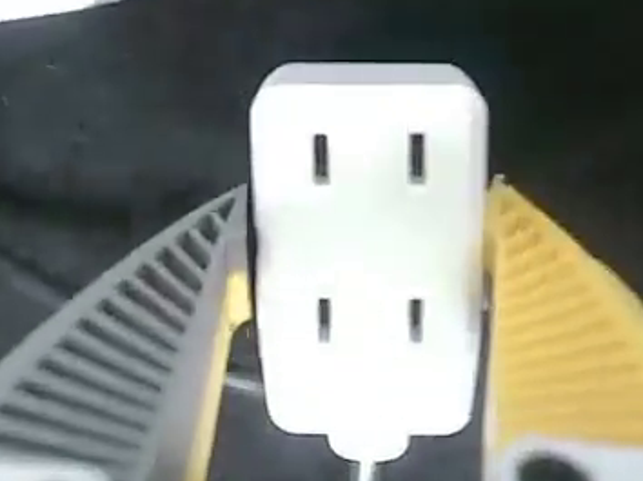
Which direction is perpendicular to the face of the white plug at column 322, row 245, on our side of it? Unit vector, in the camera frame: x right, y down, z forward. [-0.10, 0.36, -0.93]
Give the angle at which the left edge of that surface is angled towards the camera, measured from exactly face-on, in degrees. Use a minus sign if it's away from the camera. -6
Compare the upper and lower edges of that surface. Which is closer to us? upper
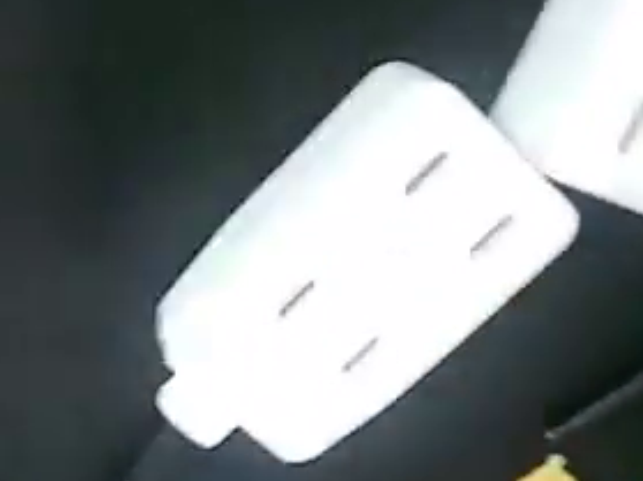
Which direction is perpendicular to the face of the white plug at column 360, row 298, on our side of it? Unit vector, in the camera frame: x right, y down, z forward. [0.17, 0.29, -0.94]
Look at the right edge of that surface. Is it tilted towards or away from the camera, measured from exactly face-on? away
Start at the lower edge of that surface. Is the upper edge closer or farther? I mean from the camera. closer
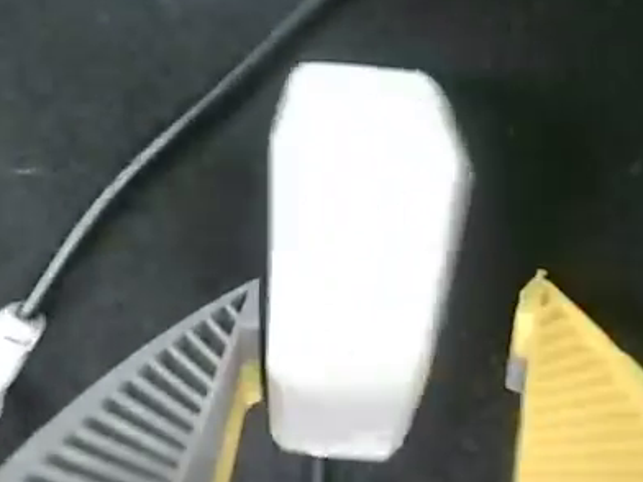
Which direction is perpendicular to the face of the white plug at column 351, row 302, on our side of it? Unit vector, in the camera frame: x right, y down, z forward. [-0.08, 0.60, -0.79]
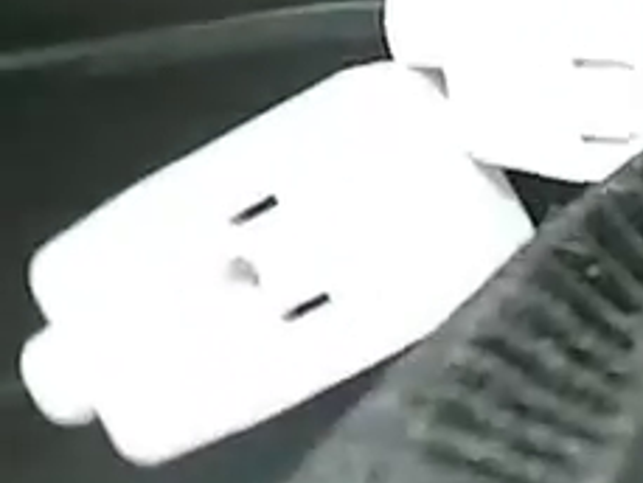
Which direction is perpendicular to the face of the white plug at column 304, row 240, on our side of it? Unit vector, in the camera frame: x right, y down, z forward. [-0.40, 0.16, -0.90]
